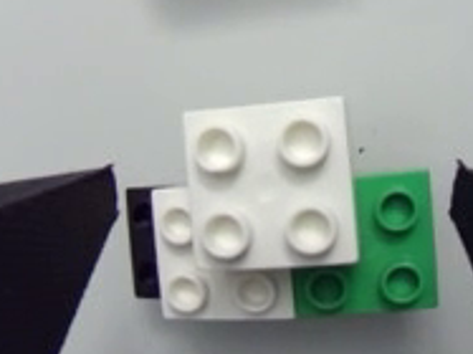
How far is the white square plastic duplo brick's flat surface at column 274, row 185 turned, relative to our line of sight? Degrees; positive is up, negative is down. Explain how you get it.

Normal (right, down, forward): (-0.26, 0.02, -0.97)
Result: -2

